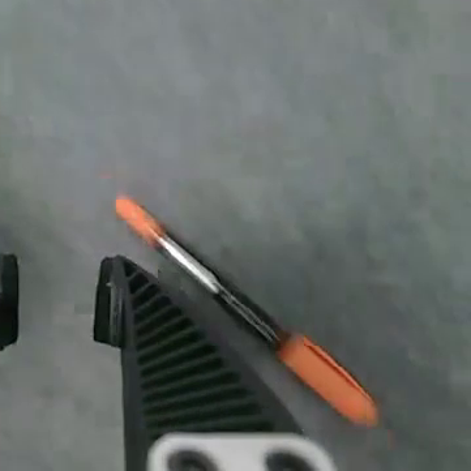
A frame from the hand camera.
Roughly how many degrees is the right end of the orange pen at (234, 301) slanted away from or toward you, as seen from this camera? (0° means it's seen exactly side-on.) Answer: 1 deg toward
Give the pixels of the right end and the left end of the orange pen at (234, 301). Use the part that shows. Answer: (377, 421) and (115, 201)
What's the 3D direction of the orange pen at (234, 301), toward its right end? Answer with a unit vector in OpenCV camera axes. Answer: (0.77, 0.63, -0.07)
